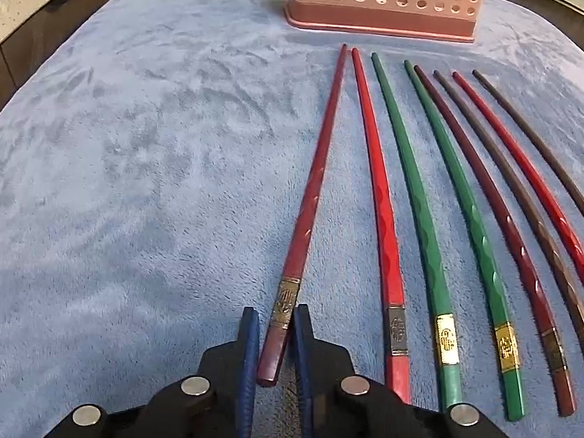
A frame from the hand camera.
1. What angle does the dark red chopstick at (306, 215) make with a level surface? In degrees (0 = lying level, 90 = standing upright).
0 degrees.
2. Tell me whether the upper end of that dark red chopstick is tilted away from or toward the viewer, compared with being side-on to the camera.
Away.
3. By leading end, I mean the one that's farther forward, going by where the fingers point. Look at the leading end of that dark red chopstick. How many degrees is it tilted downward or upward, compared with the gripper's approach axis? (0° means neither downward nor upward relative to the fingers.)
Up by 39 degrees.
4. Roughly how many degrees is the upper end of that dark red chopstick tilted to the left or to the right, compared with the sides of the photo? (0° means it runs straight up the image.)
Right by 14 degrees.
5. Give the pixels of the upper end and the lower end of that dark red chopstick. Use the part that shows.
(345, 45) and (262, 385)
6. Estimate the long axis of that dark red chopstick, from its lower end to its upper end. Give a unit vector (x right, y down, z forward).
[0.21, -0.78, 0.59]
